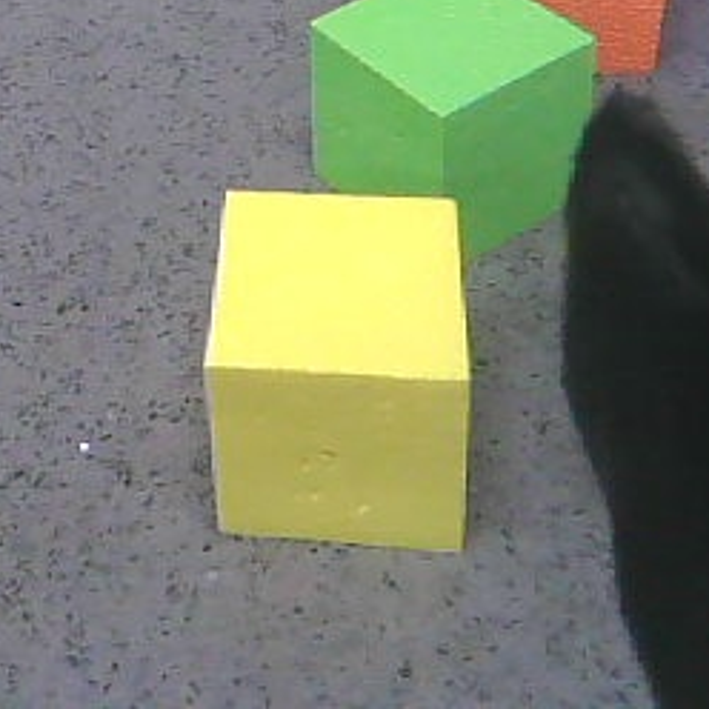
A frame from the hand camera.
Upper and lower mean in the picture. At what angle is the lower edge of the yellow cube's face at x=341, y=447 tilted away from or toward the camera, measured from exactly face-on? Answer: Away by 52°
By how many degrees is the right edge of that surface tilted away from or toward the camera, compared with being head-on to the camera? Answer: Toward by 4°
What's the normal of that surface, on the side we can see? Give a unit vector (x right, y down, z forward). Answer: (-0.04, 0.75, -0.66)
